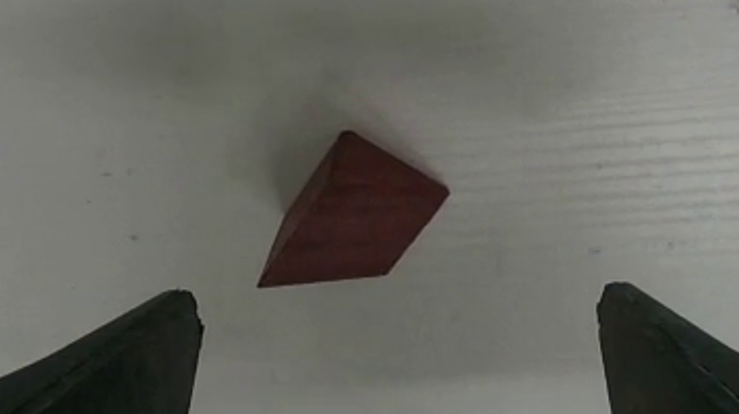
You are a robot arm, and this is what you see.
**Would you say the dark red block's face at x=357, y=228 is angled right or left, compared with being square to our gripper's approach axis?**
Right

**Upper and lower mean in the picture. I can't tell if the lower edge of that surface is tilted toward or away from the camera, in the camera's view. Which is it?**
Away

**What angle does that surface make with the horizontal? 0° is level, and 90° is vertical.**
29°

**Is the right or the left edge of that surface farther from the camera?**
Right

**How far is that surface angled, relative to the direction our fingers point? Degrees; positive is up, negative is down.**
3

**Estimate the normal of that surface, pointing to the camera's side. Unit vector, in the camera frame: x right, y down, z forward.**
(0.35, 0.67, -0.65)

